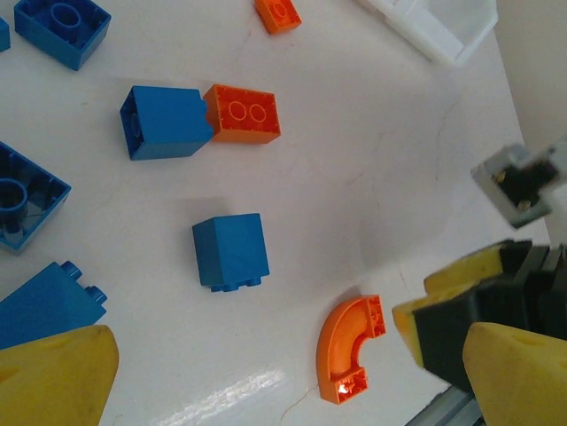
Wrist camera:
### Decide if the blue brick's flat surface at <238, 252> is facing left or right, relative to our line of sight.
right

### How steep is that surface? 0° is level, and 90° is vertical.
1°

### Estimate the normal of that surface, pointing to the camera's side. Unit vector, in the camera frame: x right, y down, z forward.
[0.57, -0.18, -0.80]

